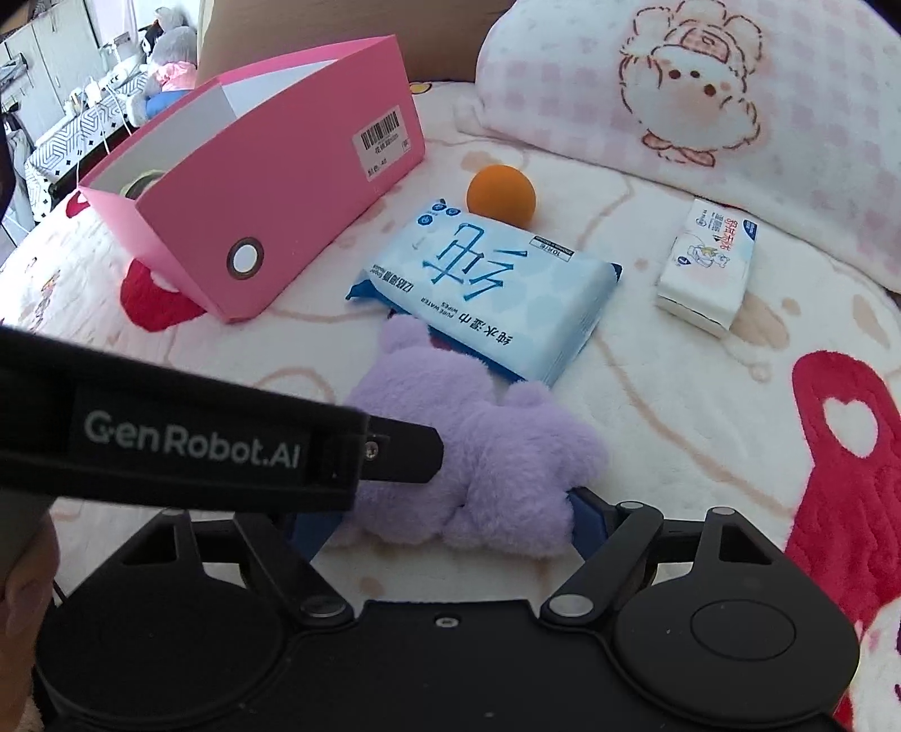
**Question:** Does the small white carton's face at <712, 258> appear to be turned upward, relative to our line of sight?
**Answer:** Yes.

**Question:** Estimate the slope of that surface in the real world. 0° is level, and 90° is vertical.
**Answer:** 6°.

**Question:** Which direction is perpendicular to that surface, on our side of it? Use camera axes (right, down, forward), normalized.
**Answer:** [-0.28, -0.51, -0.81]

